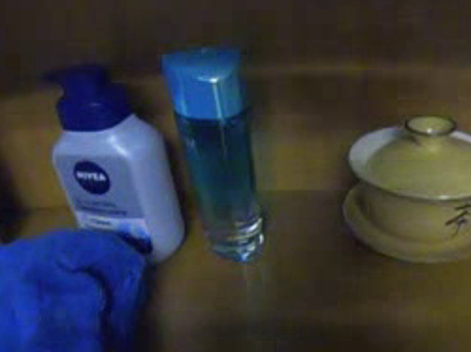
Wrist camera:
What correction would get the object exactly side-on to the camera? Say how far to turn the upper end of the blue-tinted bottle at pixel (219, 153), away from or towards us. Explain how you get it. Ends: upper (200, 48); lower (240, 260)
Axis, lower to upper (right, down, forward): (-0.13, -0.81, -0.58)
Result: Turn it 34° away from us
